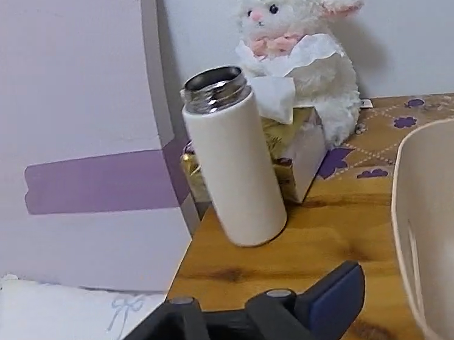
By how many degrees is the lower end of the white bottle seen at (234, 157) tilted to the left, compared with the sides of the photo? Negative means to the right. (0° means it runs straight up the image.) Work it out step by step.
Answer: Ends: lower (262, 243); upper (212, 69)
Result: -16
